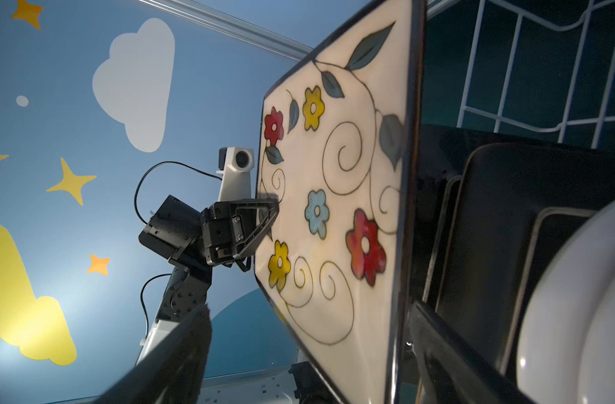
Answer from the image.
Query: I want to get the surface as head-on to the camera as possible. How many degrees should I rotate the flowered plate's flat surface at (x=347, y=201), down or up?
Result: Turn it 1 deg down.
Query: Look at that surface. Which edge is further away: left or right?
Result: Left.
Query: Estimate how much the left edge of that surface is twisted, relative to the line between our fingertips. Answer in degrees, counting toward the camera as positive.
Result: -61
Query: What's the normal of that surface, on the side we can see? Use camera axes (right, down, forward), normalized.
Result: x=-0.86, y=-0.02, z=-0.51
